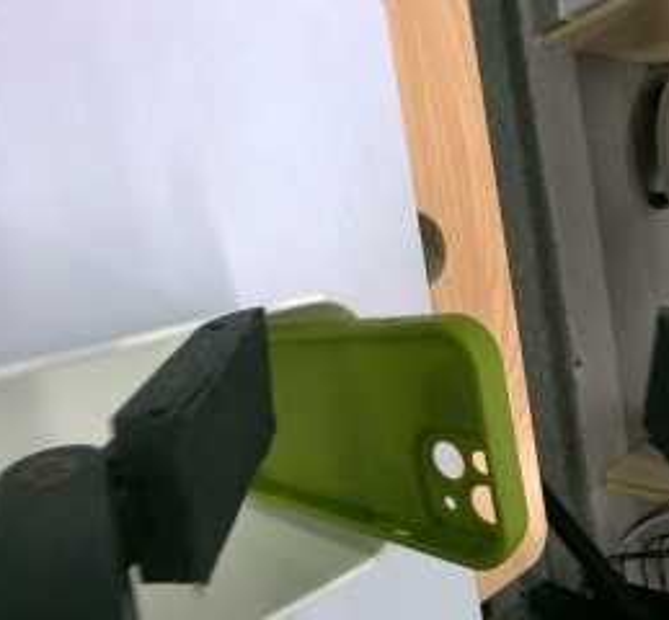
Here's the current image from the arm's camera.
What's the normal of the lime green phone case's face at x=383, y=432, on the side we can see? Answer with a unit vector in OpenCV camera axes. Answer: (-0.71, 0.22, -0.66)
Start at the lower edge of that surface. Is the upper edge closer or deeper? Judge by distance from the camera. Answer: Closer.
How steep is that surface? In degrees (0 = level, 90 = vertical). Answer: 80°.
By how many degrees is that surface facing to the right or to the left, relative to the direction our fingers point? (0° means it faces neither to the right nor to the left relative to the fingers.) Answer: 39° left.
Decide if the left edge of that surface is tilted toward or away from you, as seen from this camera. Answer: Away.
